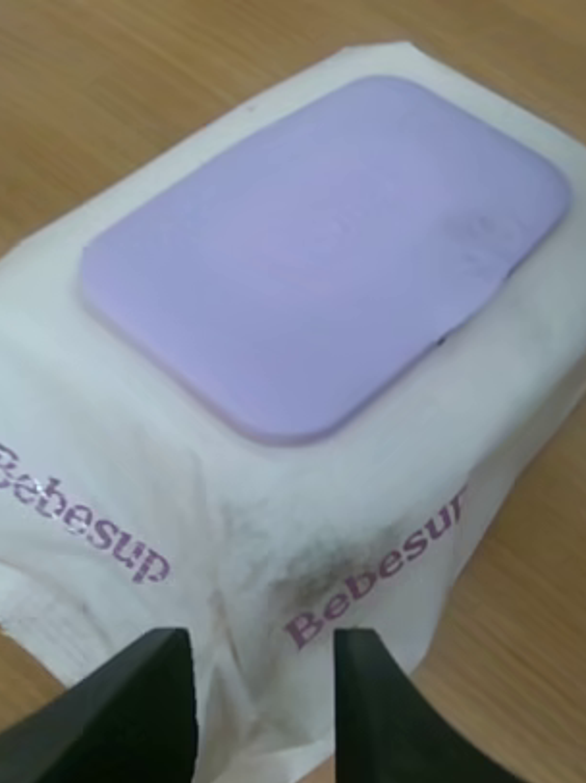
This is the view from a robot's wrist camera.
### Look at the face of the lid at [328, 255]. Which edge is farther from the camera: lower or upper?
Upper

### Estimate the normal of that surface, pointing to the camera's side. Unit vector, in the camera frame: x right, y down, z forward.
(0.11, -0.56, -0.82)

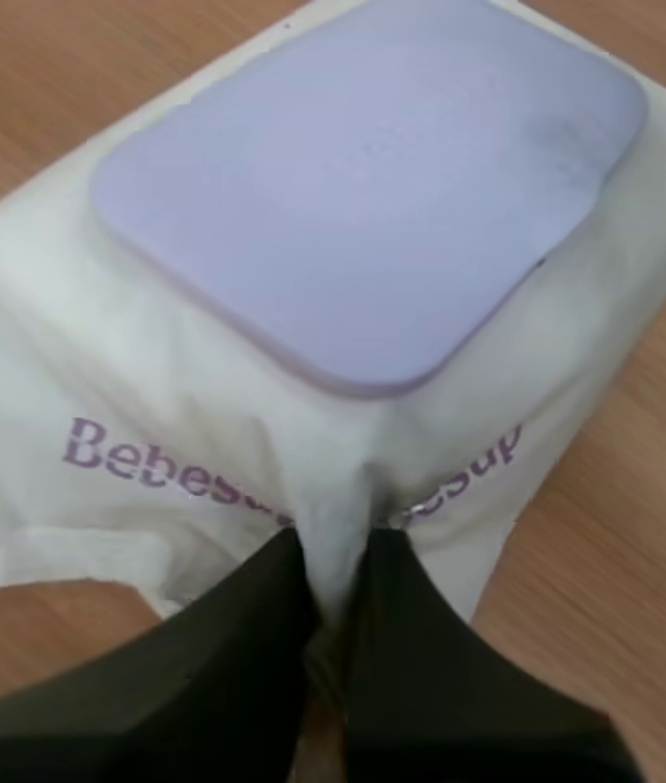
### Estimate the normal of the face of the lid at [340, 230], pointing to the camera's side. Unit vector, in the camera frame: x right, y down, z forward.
(0.04, -0.35, -0.93)

